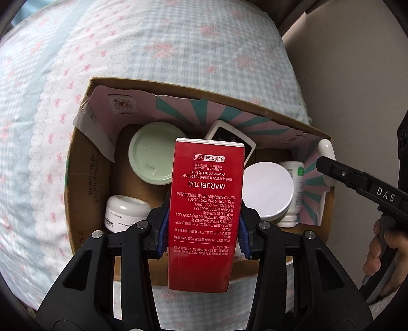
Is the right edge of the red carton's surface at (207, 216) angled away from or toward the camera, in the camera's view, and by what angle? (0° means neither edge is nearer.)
5 deg away from the camera
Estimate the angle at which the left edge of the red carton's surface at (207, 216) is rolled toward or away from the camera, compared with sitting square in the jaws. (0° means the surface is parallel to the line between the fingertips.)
3 deg toward the camera
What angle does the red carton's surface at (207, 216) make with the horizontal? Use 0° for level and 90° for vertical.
14 deg
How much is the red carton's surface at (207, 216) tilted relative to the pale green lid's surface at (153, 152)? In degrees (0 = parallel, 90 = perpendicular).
14 deg
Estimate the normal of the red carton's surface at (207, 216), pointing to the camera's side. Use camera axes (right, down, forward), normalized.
x=0.06, y=-0.05, z=-1.00
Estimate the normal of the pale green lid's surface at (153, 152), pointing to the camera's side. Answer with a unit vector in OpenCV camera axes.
x=0.30, y=-0.05, z=-0.95
